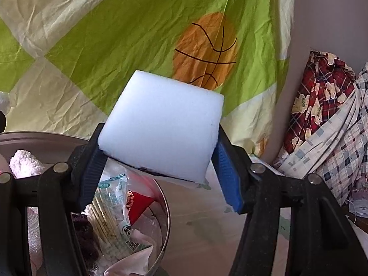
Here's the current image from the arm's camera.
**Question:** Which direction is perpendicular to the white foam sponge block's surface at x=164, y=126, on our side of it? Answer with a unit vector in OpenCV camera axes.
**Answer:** [0.10, -0.30, -0.95]

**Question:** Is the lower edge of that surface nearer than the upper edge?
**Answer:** yes

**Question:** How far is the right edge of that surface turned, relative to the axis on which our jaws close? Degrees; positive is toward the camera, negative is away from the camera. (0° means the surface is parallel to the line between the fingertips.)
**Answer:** 1

